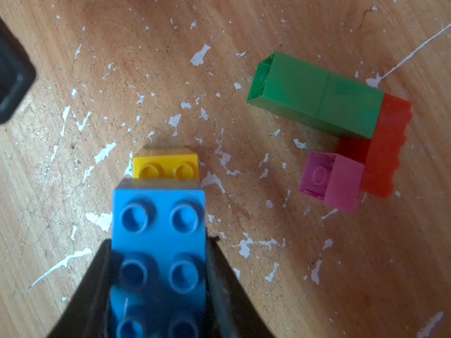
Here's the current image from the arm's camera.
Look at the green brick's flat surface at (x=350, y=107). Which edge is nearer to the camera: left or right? Left
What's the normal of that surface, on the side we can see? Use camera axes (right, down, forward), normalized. x=0.24, y=0.13, z=-0.96
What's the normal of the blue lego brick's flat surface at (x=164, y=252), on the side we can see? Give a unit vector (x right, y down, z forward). x=0.26, y=0.07, z=-0.96
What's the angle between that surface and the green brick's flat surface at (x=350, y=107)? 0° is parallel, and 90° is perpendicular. 3 deg
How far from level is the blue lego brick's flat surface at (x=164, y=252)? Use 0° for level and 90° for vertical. 3 deg
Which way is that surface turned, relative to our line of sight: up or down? Down
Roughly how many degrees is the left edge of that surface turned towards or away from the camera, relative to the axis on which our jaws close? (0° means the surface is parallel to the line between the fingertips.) Towards by 1 deg
